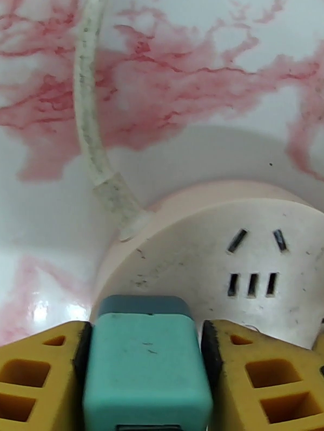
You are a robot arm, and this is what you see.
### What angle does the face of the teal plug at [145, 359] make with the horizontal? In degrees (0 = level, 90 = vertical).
89°.

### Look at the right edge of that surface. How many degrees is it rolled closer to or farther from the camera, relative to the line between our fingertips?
1° farther.

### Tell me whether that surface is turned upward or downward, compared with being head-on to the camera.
Up.

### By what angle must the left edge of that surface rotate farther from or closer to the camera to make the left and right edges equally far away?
Turn it 2° farther from the camera.

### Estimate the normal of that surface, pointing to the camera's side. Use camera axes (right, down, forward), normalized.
x=0.03, y=-0.96, z=-0.29

